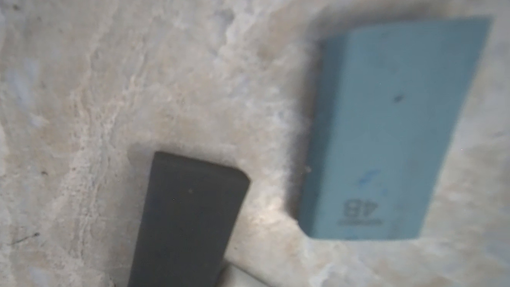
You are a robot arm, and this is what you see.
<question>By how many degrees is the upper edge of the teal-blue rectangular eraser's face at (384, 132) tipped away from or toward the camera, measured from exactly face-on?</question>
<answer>Toward by 15 deg.</answer>
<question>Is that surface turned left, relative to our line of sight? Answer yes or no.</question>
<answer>No.</answer>
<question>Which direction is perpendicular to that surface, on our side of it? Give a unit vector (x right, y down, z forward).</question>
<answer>[0.27, 0.21, -0.94]</answer>
